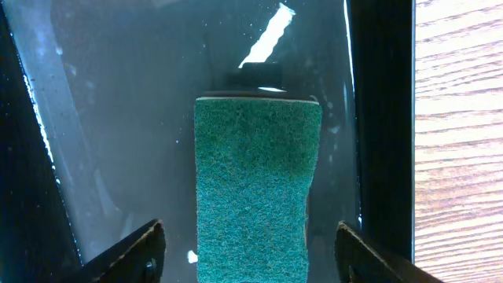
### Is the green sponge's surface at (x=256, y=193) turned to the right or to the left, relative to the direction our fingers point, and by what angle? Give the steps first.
Normal (right, down, forward): x=0.00, y=0.21, z=-0.98
Fingers: x=0.00, y=-0.42, z=0.91
Result: 0 degrees

